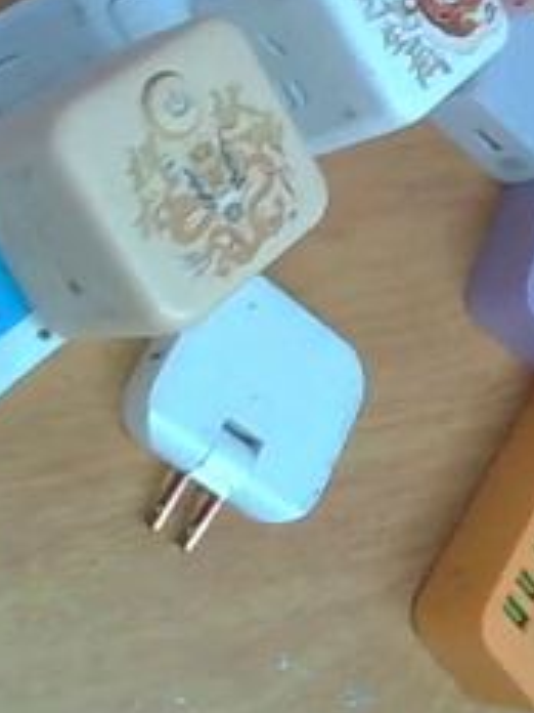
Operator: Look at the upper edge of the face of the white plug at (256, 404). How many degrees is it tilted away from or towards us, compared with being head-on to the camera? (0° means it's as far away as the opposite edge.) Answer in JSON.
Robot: {"direction": "none", "degrees": 0}
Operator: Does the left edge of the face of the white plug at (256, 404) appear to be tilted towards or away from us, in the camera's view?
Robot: towards
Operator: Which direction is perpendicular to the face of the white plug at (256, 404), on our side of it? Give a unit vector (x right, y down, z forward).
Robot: [0.54, -0.03, -0.84]
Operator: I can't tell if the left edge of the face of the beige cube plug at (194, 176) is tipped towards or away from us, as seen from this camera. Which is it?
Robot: towards
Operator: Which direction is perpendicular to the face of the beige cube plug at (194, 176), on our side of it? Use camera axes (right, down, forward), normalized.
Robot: [0.55, -0.01, -0.84]
